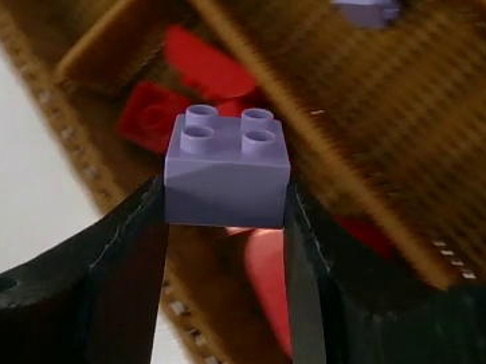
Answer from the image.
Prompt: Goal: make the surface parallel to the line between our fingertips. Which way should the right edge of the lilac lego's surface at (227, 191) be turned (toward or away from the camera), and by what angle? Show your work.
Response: Normal (right, down, forward): x=0.03, y=0.45, z=-0.89
Line between the fingertips: x=1.00, y=0.00, z=-0.01
Result: Turn it toward the camera by 2°

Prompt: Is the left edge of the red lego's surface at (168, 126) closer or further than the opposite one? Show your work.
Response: Normal (right, down, forward): x=-0.17, y=-0.04, z=-0.98
Result: Further

